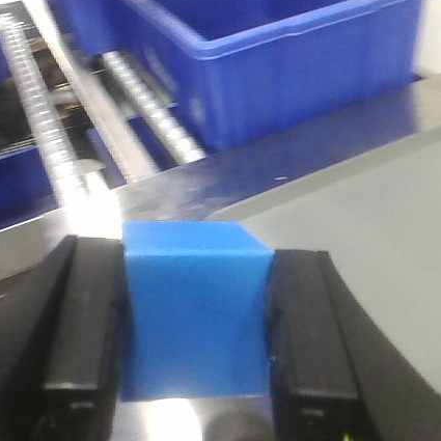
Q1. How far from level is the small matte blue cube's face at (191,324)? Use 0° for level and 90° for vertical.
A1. 72 degrees.

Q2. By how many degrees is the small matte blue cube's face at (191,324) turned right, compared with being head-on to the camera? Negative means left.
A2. 6

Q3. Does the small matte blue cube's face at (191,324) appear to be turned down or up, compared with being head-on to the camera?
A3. Down.

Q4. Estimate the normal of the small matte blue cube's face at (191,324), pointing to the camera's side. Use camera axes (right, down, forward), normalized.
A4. (0.15, 0.27, -0.95)

